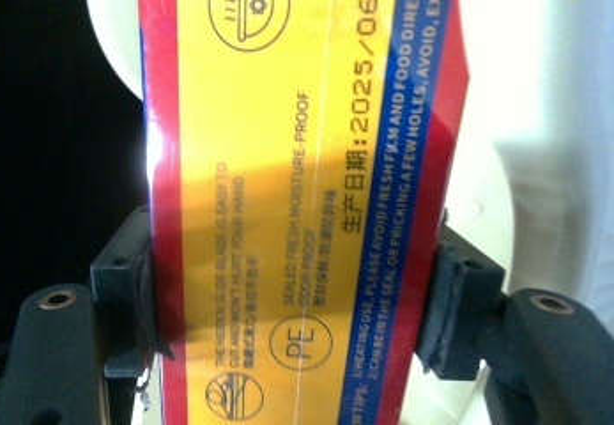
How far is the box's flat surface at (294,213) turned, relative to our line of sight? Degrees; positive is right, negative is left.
5
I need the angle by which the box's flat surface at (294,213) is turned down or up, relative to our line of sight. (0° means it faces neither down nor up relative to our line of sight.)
17 deg down
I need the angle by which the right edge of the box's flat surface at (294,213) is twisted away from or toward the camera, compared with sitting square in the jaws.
3 deg toward the camera
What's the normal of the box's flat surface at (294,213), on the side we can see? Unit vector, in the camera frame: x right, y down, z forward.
[0.12, 0.29, -0.95]
